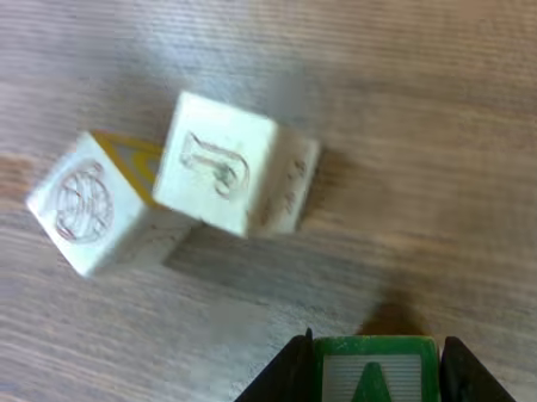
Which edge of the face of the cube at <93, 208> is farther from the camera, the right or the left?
left
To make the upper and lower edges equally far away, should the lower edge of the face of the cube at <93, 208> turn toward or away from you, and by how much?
turn it 1° away from me
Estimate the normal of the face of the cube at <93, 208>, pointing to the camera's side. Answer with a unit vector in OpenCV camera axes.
x=-0.45, y=-0.03, z=-0.89
